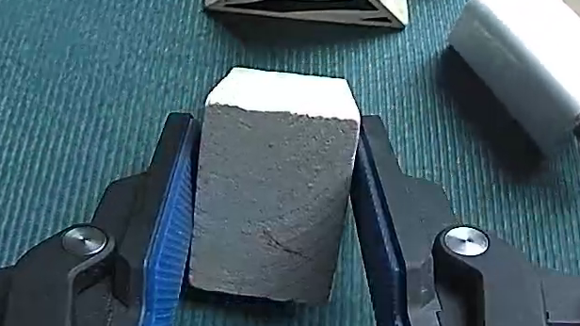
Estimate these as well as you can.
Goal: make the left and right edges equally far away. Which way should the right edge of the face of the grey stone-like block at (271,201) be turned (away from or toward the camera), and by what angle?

turn it 4 deg away from the camera

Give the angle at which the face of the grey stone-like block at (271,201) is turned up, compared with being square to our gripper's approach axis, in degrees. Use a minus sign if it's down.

12

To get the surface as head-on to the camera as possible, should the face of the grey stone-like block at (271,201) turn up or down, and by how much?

turn it 25 deg up

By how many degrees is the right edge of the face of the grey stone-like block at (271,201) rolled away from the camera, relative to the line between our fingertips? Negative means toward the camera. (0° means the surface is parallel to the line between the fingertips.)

-5

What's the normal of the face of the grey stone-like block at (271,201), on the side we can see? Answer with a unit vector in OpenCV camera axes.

(-0.03, 0.37, -0.93)

